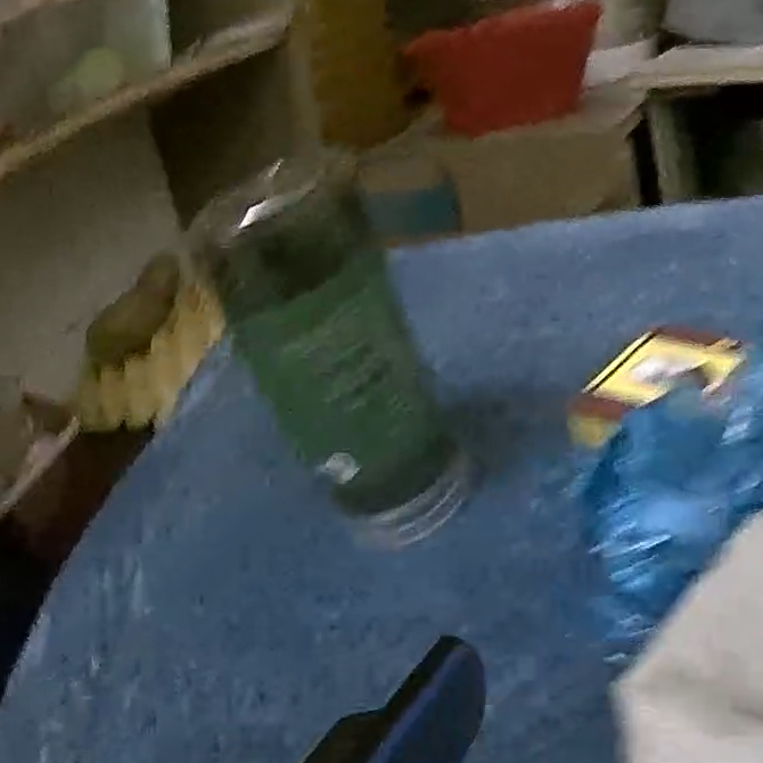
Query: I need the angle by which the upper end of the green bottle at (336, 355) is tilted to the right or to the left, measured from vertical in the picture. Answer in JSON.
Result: {"direction": "left", "degrees": 25}
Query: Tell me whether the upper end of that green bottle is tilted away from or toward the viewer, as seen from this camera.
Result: toward
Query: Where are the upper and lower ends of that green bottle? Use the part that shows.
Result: (261, 170) and (429, 533)
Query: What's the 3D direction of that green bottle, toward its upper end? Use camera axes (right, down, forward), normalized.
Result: x=-0.40, y=-0.80, z=-0.45
